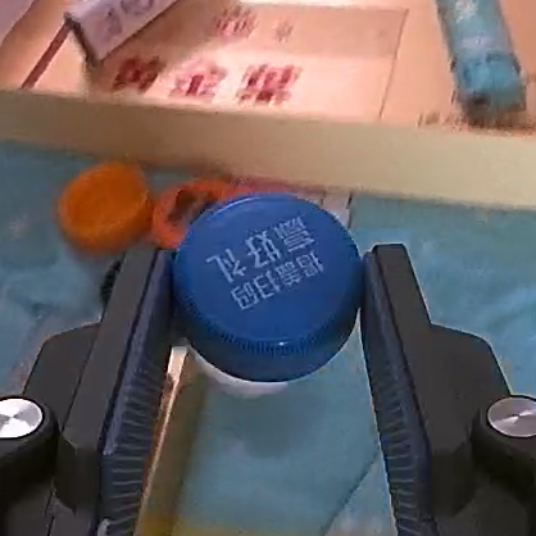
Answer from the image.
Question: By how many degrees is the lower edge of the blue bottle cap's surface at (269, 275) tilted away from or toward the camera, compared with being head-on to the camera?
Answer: 20° toward

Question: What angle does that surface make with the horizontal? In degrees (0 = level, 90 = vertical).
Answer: 17°

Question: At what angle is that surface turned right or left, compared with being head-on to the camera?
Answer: 1° right

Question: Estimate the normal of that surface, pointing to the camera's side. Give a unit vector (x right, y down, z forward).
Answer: x=0.02, y=-0.35, z=-0.93

